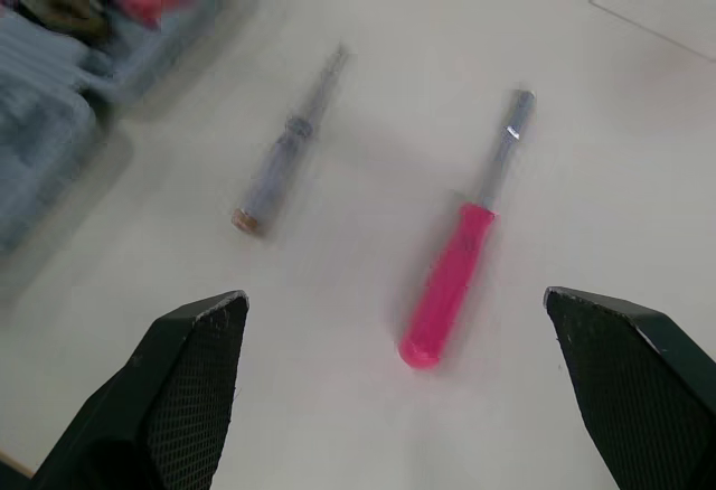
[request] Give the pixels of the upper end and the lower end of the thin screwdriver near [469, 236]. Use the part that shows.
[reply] [530, 92] and [412, 367]
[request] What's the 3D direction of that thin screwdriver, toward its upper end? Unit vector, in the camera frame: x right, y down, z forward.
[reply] x=0.44, y=-0.76, z=0.48
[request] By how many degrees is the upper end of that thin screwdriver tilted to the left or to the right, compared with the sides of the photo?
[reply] 23 degrees right.
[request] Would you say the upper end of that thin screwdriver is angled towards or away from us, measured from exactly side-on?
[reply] Away.
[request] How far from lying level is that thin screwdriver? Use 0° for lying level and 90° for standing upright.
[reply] 9 degrees.
